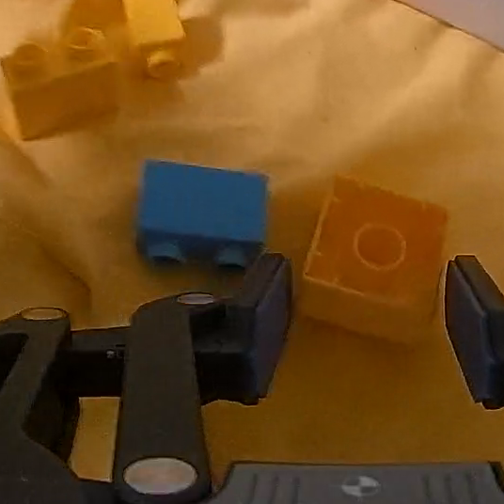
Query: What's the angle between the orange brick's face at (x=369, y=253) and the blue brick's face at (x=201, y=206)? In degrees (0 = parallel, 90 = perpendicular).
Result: 3 degrees.
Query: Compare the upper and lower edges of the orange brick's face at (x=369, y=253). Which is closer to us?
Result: Lower.
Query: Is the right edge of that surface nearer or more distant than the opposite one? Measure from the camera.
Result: More distant.
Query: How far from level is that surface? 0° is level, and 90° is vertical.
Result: 4 degrees.
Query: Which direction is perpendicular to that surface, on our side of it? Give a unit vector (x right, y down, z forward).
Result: [0.09, -0.50, -0.86]
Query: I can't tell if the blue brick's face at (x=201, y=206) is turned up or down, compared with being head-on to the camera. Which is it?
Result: Up.
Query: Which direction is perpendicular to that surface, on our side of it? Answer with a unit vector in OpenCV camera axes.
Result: [0.10, -0.46, -0.88]
